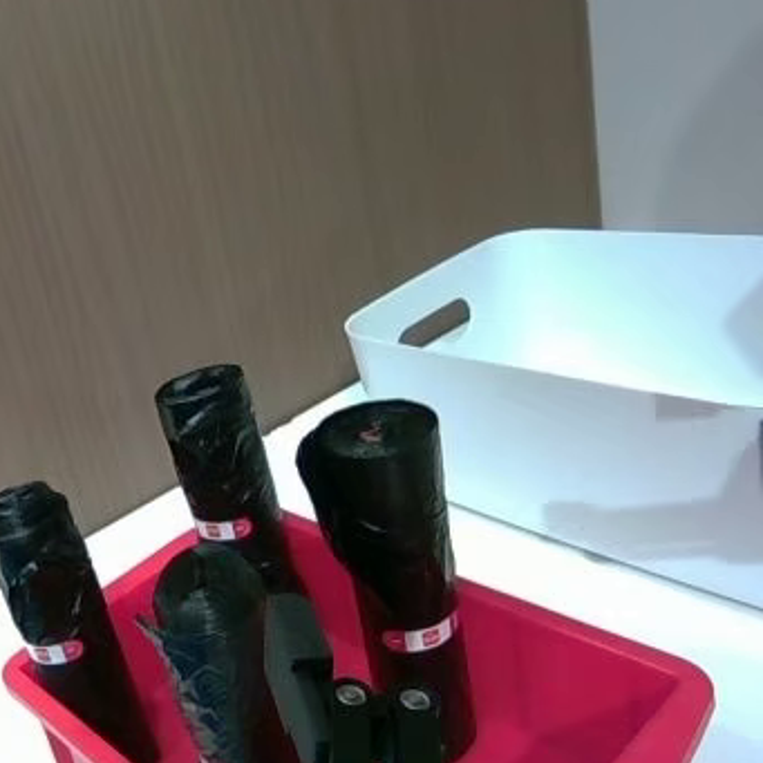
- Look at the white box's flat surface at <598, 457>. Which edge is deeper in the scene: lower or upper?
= Lower.
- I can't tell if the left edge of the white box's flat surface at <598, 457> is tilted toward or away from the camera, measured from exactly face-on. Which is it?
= Away.
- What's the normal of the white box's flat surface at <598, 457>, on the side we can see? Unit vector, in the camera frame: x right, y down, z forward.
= x=-0.64, y=0.50, z=-0.58
